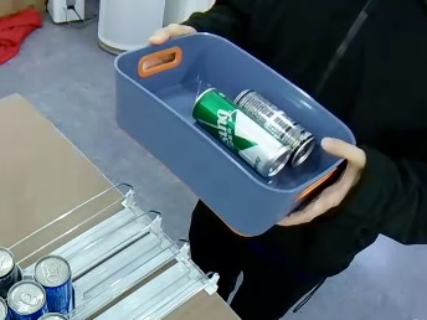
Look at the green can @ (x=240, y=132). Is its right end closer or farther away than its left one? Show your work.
Ends: right (x=283, y=168); left (x=196, y=98)
Axis, left to right (right, down, forward): x=0.71, y=0.61, z=-0.36
Result: Closer
